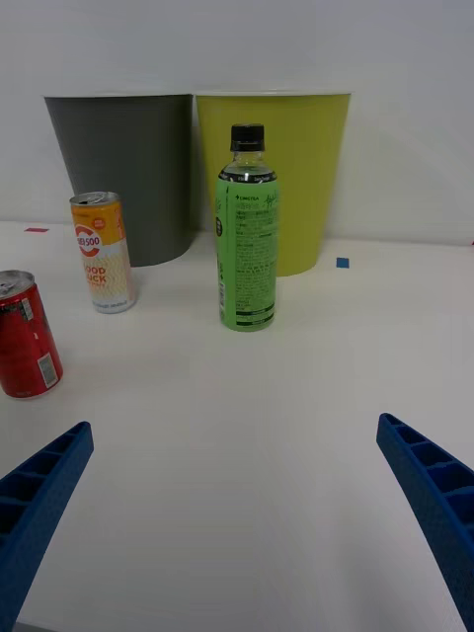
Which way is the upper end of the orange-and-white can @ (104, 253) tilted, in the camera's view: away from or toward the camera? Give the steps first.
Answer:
Ends: upper (94, 191); lower (114, 312)
Axis, lower to upper (right, down, forward): (0.01, -0.86, -0.51)
Result: toward
